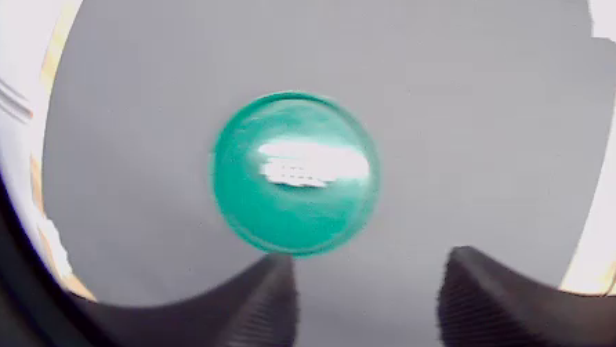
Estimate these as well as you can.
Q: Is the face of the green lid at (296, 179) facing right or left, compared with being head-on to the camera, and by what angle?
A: 6° left.
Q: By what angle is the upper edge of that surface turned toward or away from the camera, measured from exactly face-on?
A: 0°.
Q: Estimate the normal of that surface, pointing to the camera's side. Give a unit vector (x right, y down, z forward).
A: x=-0.07, y=-0.02, z=-1.00
